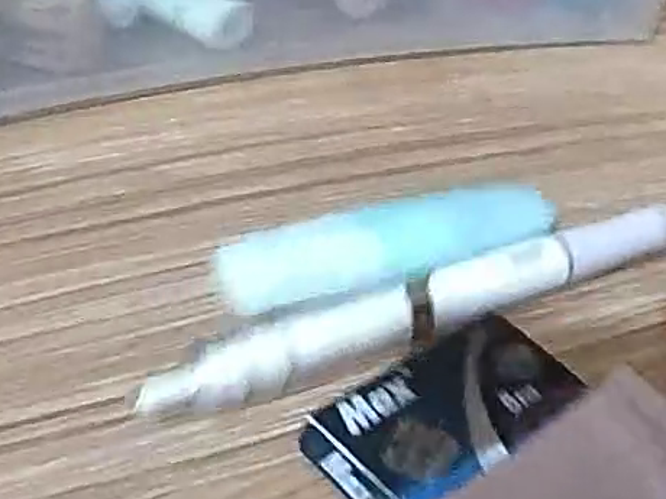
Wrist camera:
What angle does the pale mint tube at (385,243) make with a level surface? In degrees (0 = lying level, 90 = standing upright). 0°.
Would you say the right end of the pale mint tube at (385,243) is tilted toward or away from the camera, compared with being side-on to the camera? Away.
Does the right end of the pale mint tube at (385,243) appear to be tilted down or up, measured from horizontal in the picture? Up.
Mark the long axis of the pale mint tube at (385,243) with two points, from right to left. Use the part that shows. (552,200) and (218,289)
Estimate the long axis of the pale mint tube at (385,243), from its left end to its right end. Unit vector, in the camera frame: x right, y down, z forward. (0.87, -0.24, 0.44)
